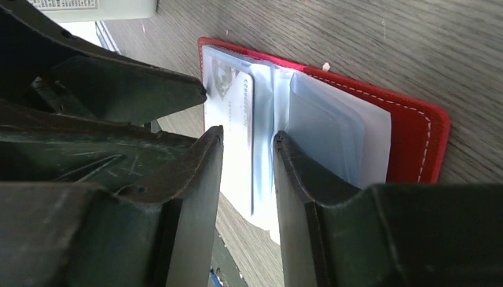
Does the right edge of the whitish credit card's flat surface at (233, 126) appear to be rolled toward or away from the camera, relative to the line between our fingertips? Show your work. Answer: Normal (right, down, forward): [-0.83, 0.26, -0.49]
Line between the fingertips: [1.00, 0.01, 0.00]
Result: Toward.
